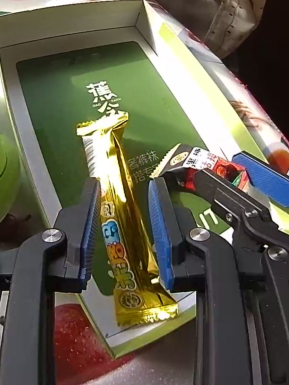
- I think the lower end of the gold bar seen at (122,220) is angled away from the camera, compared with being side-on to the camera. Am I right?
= nope
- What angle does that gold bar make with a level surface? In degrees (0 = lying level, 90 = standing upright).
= 6°
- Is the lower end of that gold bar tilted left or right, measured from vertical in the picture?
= right
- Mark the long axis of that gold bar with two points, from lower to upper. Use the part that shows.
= (148,325) and (98,113)
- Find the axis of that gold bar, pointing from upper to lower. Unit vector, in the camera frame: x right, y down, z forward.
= [0.25, 0.91, -0.34]
